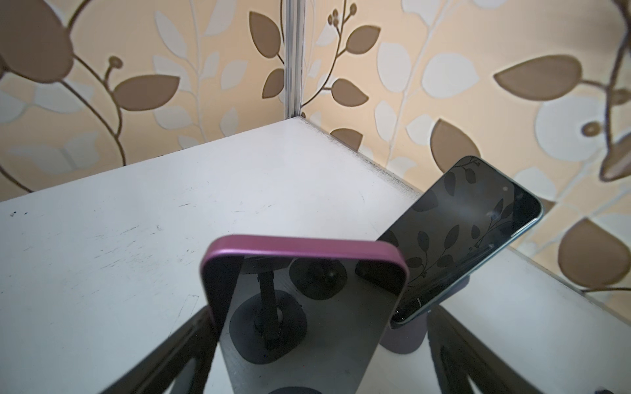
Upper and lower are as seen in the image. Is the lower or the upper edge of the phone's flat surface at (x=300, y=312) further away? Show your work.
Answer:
Normal (right, down, forward): (0.00, 0.54, -0.84)
Result: Lower
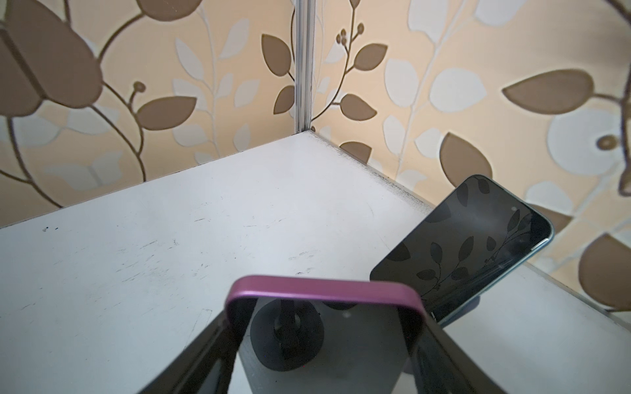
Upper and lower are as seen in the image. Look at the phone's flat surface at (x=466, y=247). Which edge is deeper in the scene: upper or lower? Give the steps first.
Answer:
Normal (right, down, forward): (-0.72, -0.30, -0.62)
Result: Upper
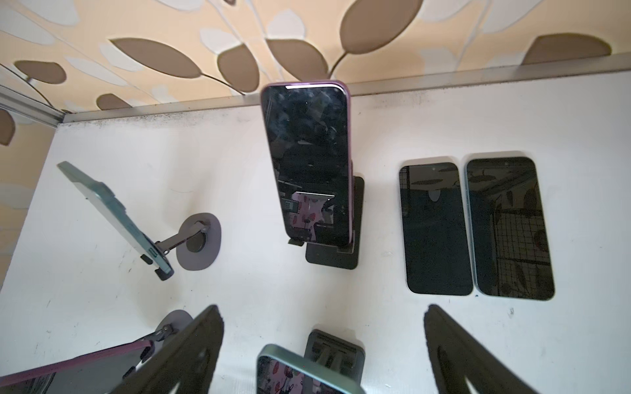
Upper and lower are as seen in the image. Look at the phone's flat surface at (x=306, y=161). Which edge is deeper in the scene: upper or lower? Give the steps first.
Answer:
Normal (right, down, forward): (-0.29, 0.55, -0.78)
Result: Lower
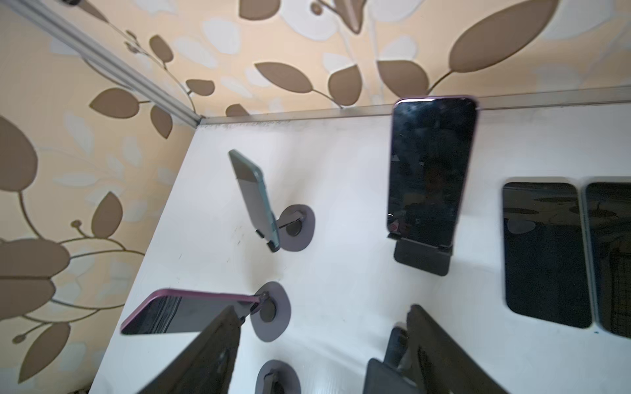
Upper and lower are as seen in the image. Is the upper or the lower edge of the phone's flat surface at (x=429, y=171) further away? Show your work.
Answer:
Normal (right, down, forward): (-0.54, 0.46, -0.71)
Result: Lower
